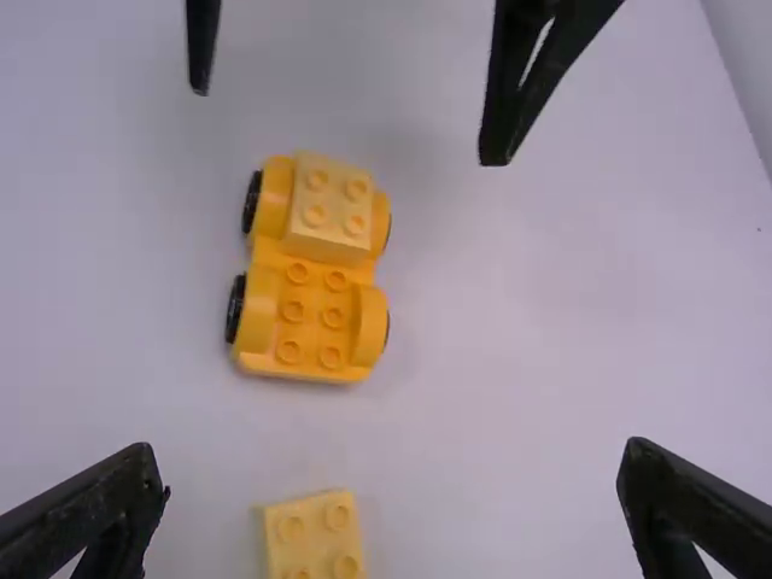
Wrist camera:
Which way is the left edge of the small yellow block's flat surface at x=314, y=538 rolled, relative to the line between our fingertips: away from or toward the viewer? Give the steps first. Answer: Normal (right, down, forward): [0.42, -0.42, -0.81]
Line between the fingertips: [1.00, -0.01, -0.01]
Result: toward
